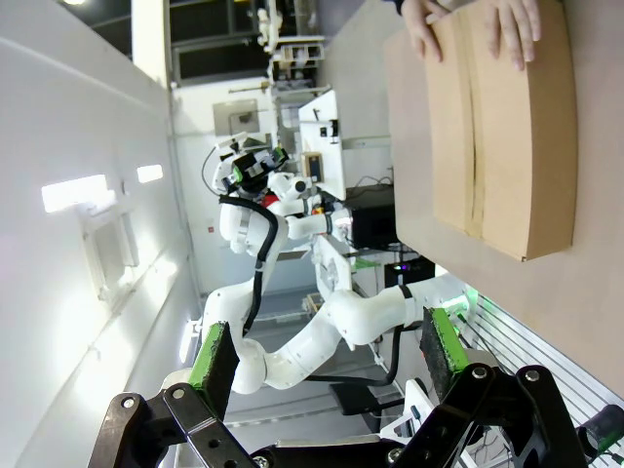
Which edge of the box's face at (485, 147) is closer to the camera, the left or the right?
Right
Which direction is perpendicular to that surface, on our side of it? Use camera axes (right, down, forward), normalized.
[-0.98, 0.14, -0.14]
